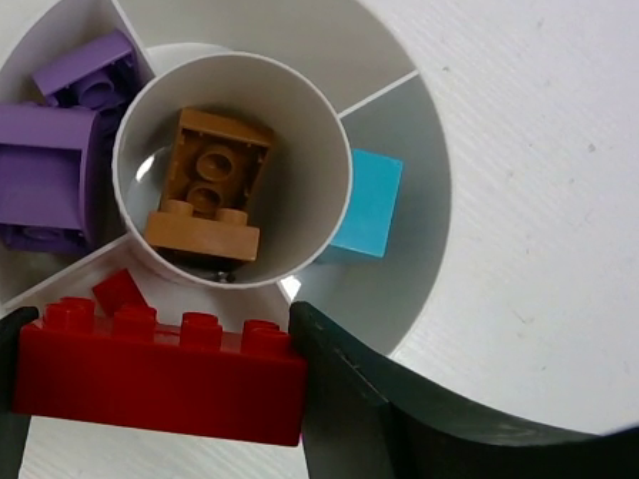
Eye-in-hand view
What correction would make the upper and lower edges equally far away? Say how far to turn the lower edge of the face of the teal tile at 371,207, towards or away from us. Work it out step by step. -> Normal (right, down, forward): (0.29, -0.04, -0.96)
Result: turn it 6° away from us
